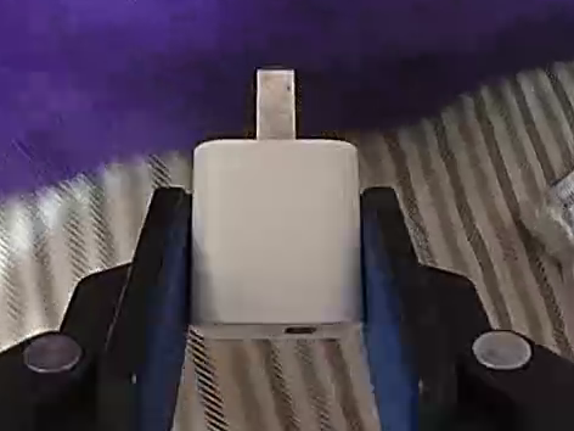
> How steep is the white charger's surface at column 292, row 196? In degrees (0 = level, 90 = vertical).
8°
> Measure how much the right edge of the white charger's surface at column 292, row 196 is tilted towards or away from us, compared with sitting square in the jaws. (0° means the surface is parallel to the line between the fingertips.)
Away from us by 6°
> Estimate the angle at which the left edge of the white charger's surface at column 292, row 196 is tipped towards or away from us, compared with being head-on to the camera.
Towards us by 9°
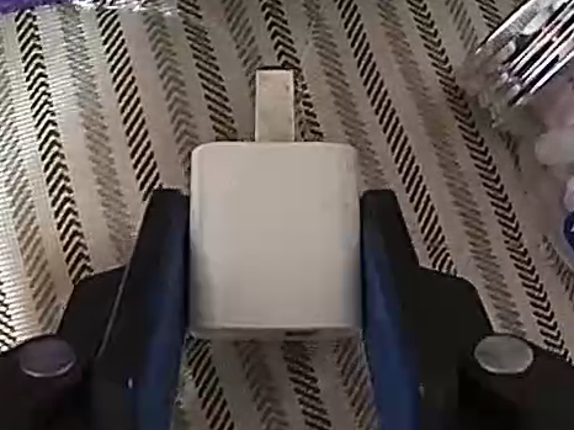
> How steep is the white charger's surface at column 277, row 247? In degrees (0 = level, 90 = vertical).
9°
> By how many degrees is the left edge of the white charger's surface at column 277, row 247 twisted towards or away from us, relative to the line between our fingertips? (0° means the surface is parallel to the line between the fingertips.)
Towards us by 1°
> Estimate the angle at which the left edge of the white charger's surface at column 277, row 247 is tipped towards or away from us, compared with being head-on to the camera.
Towards us by 2°
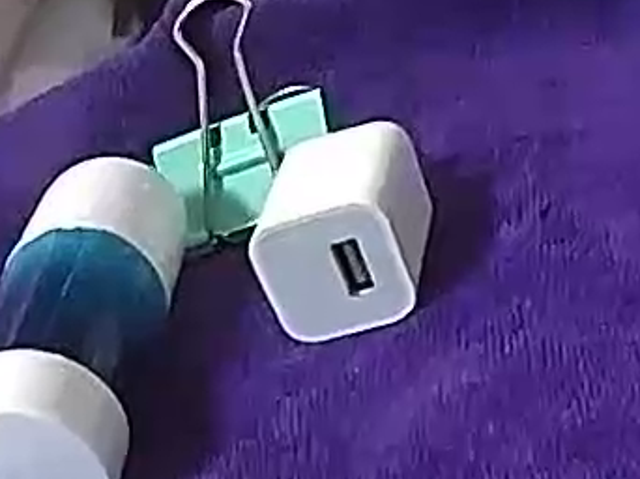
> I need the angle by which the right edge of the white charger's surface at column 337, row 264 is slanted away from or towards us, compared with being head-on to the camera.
Towards us by 10°
